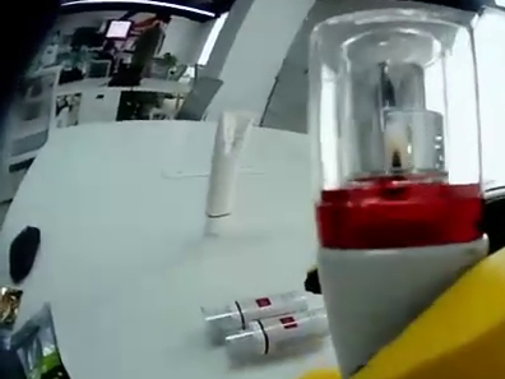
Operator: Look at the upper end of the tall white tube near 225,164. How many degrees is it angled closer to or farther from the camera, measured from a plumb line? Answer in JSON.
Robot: {"direction": "farther", "degrees": 1}
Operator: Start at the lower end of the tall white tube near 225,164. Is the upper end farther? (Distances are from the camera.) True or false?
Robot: False
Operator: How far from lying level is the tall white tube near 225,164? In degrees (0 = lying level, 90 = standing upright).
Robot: 87°
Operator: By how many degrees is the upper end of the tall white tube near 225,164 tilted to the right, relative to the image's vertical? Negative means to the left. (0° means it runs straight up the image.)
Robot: 10
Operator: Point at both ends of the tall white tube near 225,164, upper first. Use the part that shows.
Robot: 236,110 and 218,218
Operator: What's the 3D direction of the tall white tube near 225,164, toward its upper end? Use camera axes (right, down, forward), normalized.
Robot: x=0.15, y=-0.92, z=-0.36
